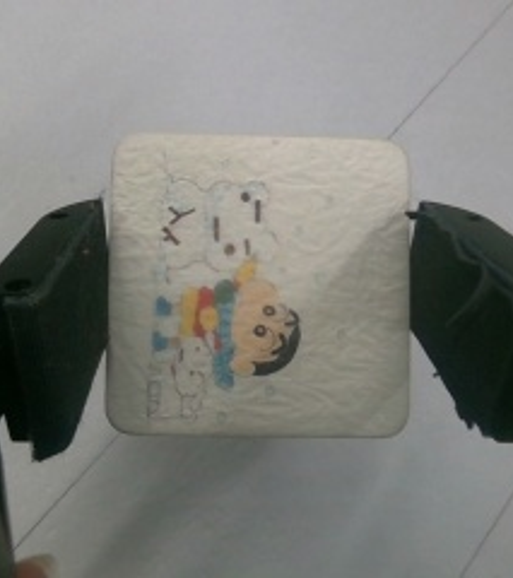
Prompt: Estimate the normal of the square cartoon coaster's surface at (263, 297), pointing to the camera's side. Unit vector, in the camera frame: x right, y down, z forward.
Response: x=0.10, y=-0.14, z=-0.99

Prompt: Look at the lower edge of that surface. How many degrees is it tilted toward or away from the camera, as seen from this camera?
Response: 7 deg toward.

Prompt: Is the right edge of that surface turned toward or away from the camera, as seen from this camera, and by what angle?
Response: 7 deg away.

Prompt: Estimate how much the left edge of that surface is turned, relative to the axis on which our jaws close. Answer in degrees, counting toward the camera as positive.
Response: 2

